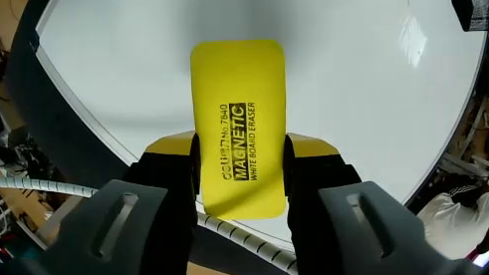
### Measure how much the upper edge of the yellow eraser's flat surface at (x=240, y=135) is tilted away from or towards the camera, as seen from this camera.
towards the camera by 15°

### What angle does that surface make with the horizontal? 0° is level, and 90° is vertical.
9°

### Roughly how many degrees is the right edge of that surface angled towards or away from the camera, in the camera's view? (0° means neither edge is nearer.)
away from the camera by 1°

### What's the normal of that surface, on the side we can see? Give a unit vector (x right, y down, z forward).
x=0.04, y=0.28, z=-0.96

